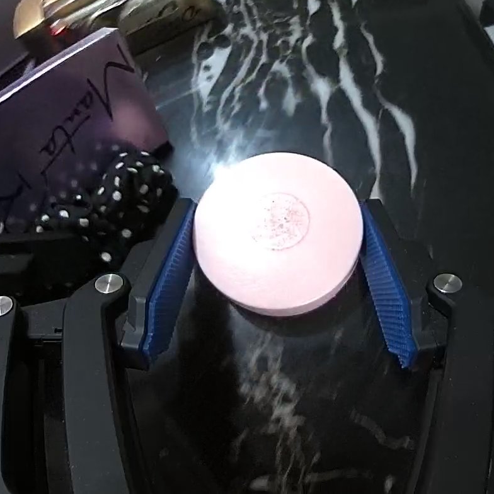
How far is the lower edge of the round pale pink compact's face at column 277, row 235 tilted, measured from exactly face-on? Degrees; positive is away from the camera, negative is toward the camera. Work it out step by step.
Normal (right, down, forward): [-0.16, -0.30, -0.94]
Result: -19
